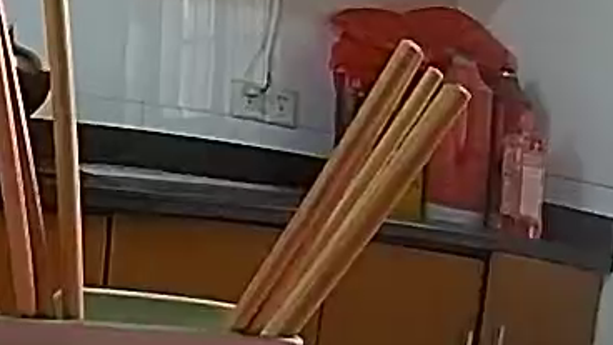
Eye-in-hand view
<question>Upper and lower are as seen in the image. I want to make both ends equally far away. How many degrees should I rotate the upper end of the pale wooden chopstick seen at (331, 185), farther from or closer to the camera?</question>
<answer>Turn it 5° farther from the camera</answer>
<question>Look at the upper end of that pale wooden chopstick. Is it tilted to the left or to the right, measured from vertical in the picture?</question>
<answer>Right</answer>
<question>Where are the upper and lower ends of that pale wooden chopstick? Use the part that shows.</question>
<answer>(416, 43) and (240, 324)</answer>
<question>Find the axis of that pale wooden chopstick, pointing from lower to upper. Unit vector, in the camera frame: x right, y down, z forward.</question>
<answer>x=0.55, y=-0.83, z=-0.08</answer>
